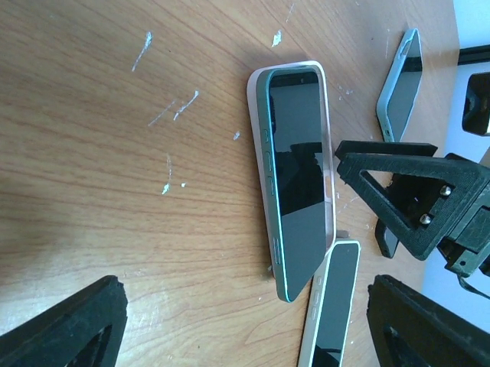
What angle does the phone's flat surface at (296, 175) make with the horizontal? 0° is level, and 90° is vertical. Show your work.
Normal (right, down, forward): (0.78, 0.09, -0.62)
Up: (0.75, 0.11, -0.65)
Result: 3°
